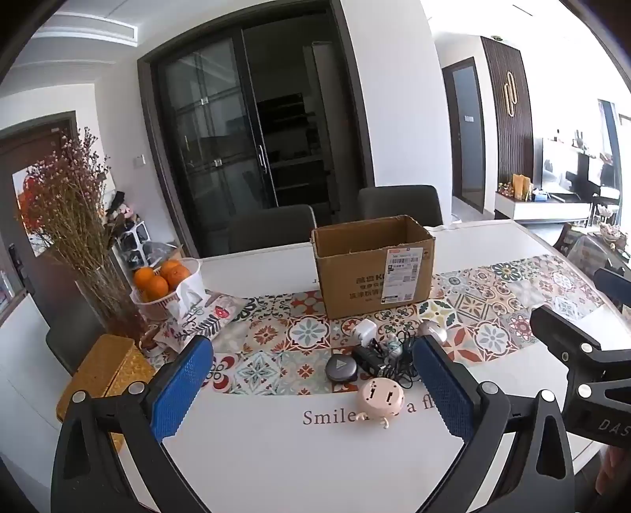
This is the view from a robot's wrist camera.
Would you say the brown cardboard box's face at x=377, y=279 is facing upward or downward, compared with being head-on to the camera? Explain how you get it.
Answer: Normal (right, down, forward): (0.03, 0.46, -0.89)
Result: down
